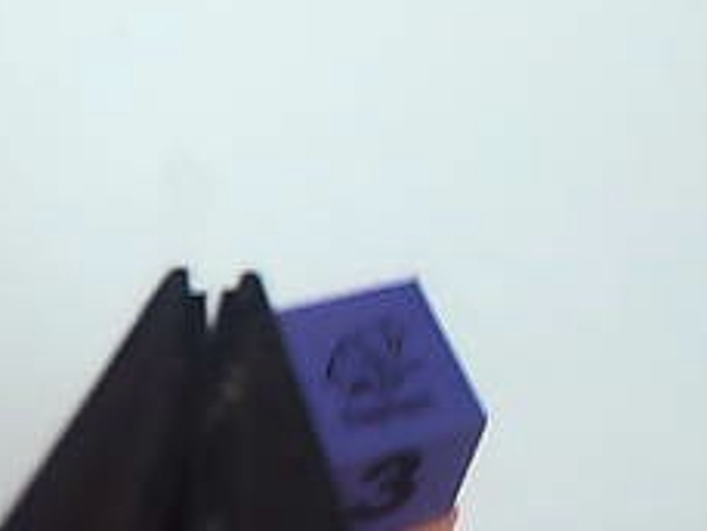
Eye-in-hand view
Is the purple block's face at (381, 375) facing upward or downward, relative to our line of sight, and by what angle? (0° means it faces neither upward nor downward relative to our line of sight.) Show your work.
Normal (right, down, forward): [0.18, -0.63, -0.76]
Result: upward by 36 degrees
